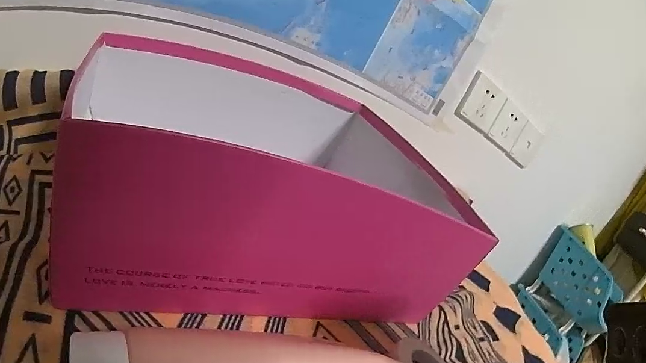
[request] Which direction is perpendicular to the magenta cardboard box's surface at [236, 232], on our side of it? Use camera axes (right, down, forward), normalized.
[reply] x=0.37, y=0.56, z=-0.74
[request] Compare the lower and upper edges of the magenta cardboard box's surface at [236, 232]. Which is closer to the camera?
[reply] upper
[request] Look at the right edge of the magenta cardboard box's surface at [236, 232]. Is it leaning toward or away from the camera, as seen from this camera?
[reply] away
